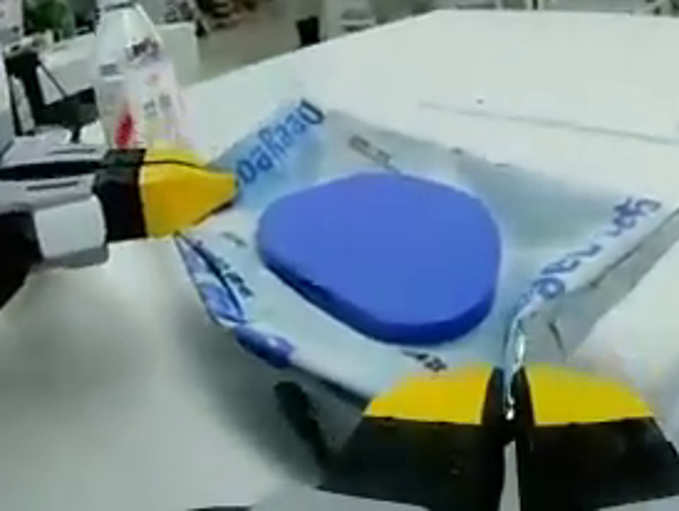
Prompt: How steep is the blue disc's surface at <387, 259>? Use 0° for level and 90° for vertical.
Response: 7°

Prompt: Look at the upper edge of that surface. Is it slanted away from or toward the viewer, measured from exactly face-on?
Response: away from the viewer

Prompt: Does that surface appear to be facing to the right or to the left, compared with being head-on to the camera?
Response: to the left

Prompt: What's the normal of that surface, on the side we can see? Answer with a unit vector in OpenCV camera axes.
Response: x=-0.27, y=-0.75, z=-0.60

